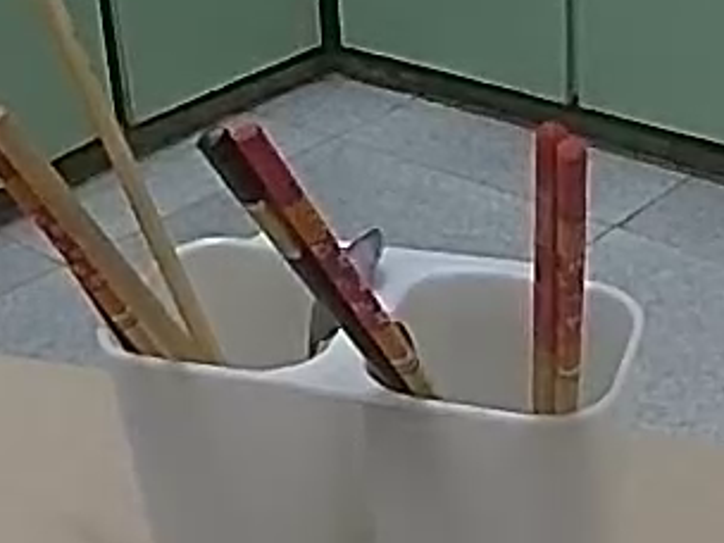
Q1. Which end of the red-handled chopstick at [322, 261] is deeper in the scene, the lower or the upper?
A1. lower

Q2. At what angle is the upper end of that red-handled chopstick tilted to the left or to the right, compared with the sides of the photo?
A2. 37° left

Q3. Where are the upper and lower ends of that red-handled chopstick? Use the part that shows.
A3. [218, 122] and [425, 399]

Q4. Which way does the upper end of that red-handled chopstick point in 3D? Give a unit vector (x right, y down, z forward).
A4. (-0.44, -0.60, -0.67)

